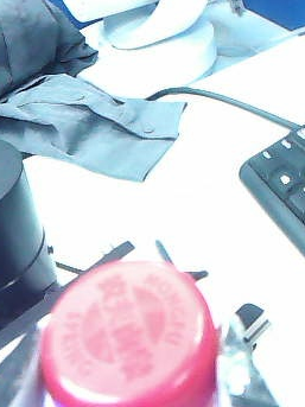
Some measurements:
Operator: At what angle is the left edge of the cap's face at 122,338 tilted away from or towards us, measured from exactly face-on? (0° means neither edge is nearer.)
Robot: Away from us by 5 deg.
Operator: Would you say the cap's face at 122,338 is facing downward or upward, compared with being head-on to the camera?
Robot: Upward.
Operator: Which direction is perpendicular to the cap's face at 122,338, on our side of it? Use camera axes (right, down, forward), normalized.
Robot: [-0.04, -0.73, -0.68]
